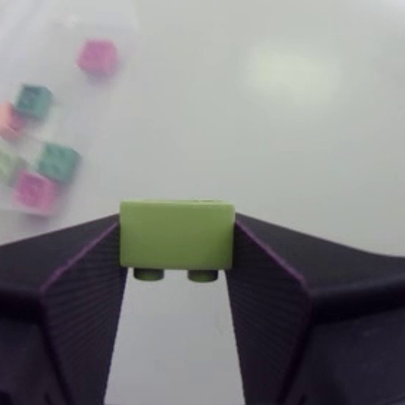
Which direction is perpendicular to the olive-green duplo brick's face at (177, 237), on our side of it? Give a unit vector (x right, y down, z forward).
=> x=0.04, y=0.14, z=-0.99
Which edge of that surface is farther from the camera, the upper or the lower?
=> the lower edge
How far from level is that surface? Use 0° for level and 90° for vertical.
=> 21°
